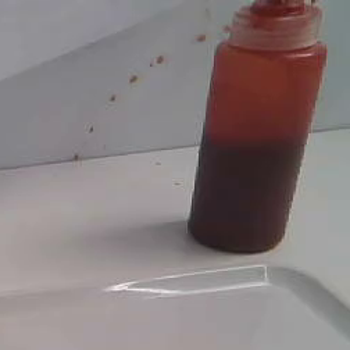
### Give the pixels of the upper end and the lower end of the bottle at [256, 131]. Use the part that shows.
[283, 0] and [231, 251]

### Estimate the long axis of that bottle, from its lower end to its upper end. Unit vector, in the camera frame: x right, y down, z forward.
[0.10, -0.94, -0.34]

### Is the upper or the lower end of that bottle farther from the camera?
Lower.

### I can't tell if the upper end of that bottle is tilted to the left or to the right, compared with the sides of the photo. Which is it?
Right.

